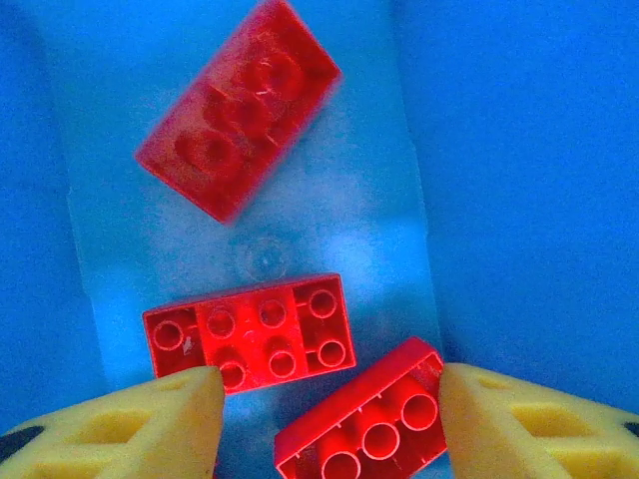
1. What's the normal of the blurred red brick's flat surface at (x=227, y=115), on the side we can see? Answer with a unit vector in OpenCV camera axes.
(0.15, 0.14, -0.98)
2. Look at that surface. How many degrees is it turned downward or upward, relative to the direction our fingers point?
17 deg up
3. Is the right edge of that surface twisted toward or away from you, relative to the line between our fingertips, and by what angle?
10 deg away
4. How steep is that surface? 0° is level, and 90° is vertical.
8 deg
